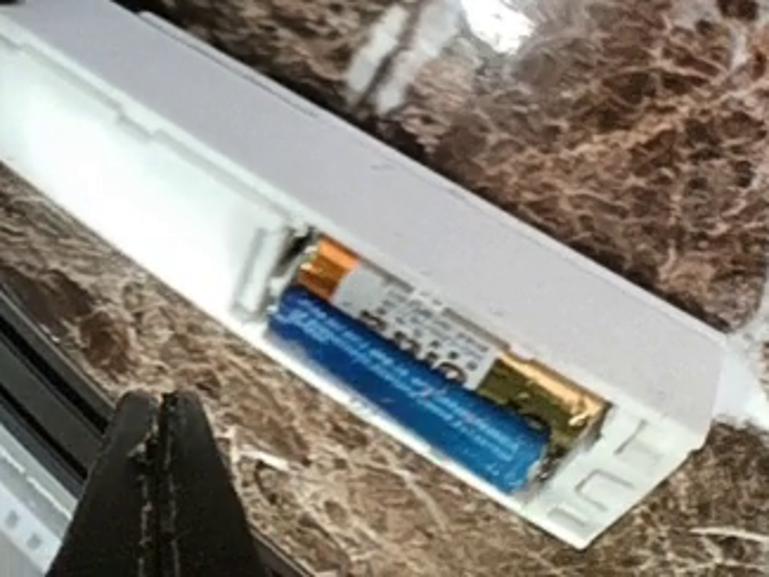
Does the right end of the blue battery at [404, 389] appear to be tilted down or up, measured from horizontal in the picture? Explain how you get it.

Ends: right [536, 469]; left [275, 305]
Result: Down

